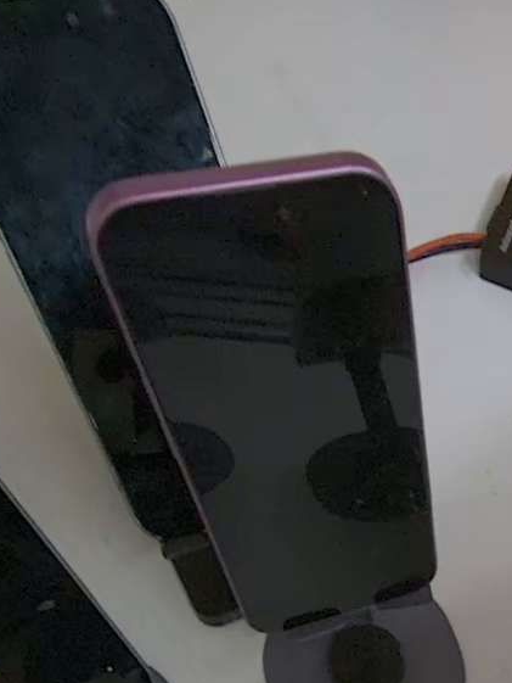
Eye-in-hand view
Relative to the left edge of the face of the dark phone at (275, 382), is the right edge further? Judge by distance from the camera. Yes.
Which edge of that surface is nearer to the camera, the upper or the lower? The upper edge.
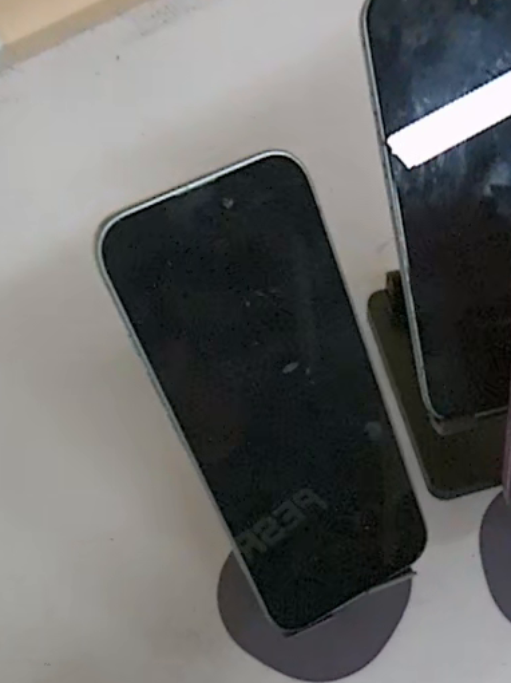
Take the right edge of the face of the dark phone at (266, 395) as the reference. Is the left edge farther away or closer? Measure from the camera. Closer.
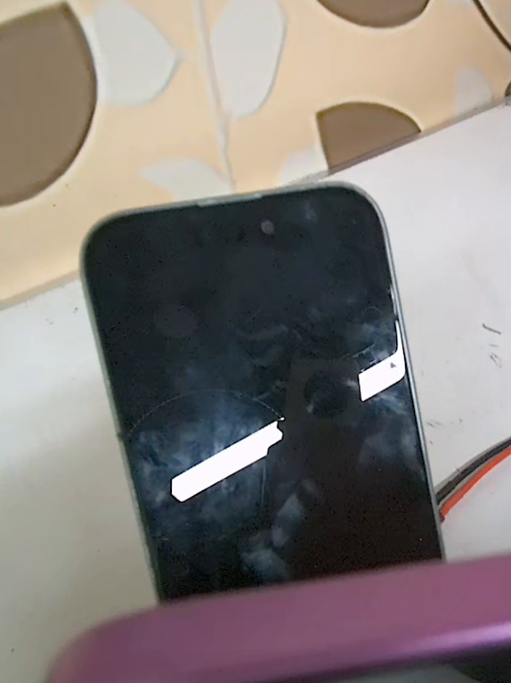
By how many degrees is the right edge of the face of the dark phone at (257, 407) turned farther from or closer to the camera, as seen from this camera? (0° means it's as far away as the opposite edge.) 4° closer to the camera.
